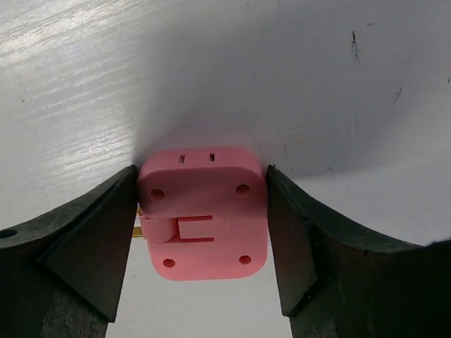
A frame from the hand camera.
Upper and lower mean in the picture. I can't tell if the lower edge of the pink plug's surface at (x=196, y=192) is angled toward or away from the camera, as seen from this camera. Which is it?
away from the camera
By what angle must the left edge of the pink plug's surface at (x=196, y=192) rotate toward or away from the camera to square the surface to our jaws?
0 degrees
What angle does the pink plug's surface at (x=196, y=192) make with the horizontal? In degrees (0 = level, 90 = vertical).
2 degrees
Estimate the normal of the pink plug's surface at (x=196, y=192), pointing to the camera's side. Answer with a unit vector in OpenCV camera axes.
[0.01, 0.51, -0.86]
